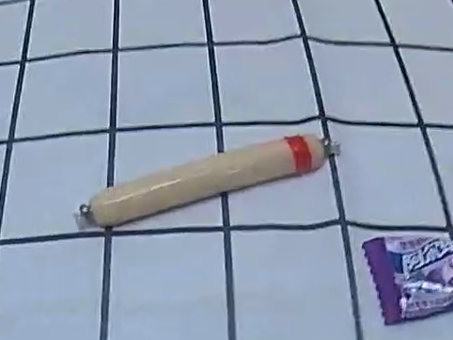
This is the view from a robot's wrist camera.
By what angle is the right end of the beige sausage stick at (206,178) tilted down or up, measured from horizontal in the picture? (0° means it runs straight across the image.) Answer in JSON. {"direction": "up", "degrees": 16}
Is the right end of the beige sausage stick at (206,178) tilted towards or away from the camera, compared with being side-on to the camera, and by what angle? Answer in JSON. {"direction": "away", "degrees": 12}
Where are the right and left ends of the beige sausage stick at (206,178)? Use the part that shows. (334,144) and (79,217)
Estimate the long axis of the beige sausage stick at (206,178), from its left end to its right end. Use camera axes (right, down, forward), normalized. [0.93, -0.28, 0.22]
